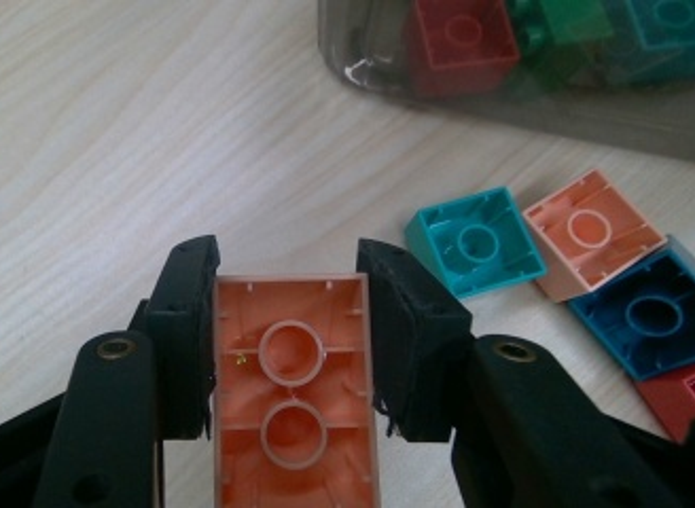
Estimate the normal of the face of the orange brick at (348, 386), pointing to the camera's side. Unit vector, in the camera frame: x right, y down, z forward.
(0.18, -0.21, -0.96)
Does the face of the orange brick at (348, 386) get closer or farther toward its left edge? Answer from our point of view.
closer
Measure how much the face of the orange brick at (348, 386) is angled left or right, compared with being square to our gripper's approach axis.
2° left
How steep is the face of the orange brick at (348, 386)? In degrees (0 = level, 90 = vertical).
5°
